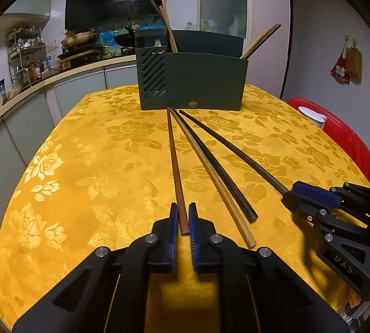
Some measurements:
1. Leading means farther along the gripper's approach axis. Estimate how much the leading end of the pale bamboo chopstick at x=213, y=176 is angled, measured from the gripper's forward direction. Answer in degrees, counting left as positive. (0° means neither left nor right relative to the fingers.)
18
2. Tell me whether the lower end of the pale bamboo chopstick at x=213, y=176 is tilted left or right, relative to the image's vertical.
right
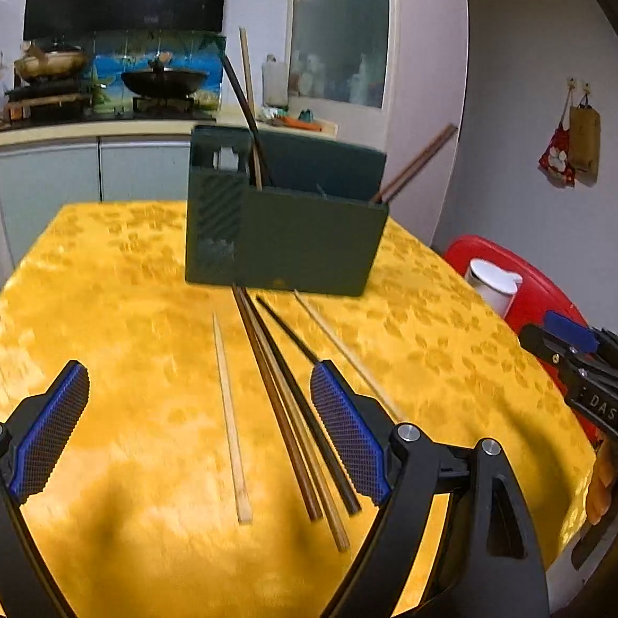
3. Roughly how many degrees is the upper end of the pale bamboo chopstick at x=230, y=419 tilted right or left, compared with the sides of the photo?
left by 8°
